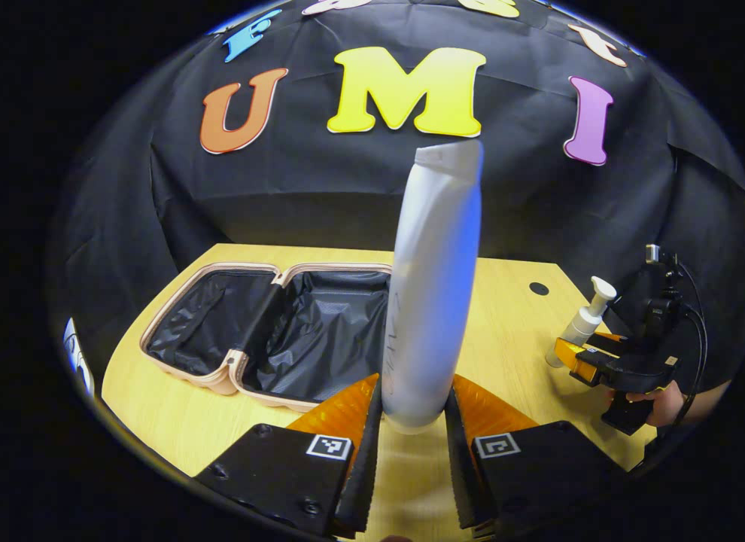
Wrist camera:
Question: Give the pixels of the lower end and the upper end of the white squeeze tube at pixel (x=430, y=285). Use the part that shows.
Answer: (x=406, y=433) and (x=449, y=136)

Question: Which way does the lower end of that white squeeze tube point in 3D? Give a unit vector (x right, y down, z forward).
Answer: [-0.05, 0.96, 0.26]

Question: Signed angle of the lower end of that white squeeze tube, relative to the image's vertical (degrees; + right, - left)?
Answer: -8

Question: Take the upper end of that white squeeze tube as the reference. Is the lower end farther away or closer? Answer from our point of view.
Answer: Farther away.

